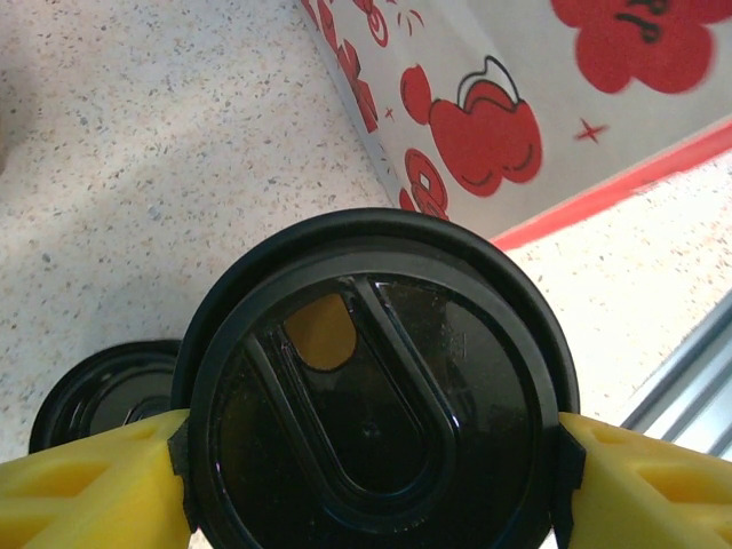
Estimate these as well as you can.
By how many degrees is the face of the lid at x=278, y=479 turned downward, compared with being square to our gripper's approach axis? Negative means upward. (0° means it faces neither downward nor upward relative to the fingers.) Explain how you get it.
Normal (right, down, forward): (0.02, -0.01, -1.00)
Fingers: (0.02, -0.46, 0.89)
Result: -28
